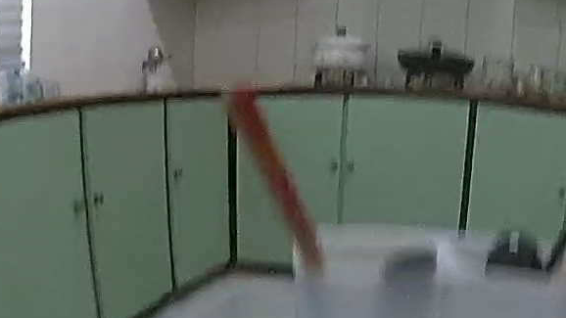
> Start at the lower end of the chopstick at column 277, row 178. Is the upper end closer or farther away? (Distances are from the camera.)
closer
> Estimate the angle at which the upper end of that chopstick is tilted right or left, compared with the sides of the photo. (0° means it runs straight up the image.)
26 degrees left
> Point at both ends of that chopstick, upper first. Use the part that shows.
column 233, row 88 and column 320, row 269
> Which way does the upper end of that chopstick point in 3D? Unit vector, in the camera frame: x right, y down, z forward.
[-0.37, -0.82, -0.43]
